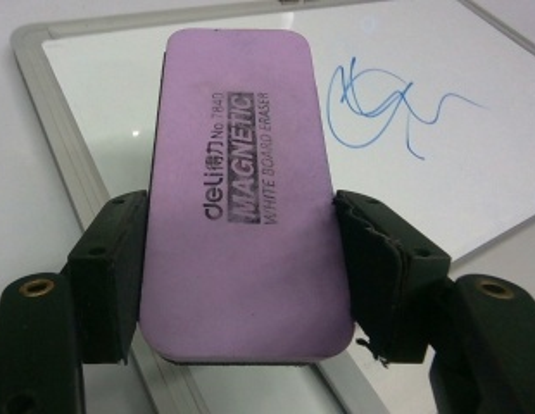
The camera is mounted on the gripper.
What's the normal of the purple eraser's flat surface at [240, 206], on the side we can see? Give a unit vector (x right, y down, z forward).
x=0.17, y=-0.40, z=-0.90

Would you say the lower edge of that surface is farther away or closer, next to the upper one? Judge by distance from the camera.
closer

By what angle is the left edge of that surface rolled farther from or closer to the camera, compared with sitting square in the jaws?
1 degree closer to the camera

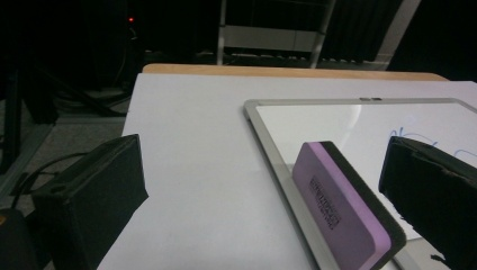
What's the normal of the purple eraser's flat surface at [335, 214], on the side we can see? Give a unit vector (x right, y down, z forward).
x=-0.95, y=-0.01, z=-0.31

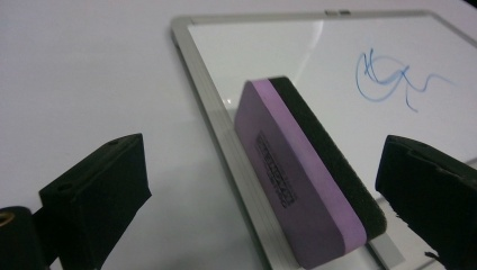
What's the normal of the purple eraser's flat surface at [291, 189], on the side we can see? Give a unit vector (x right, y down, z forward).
x=-0.89, y=0.16, z=-0.42

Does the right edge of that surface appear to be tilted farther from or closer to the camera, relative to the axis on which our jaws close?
closer to the camera

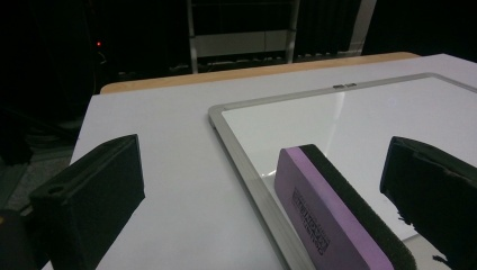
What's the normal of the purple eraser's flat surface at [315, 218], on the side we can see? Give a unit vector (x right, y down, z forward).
x=-0.95, y=0.10, z=-0.30

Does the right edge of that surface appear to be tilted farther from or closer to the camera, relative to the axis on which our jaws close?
closer to the camera

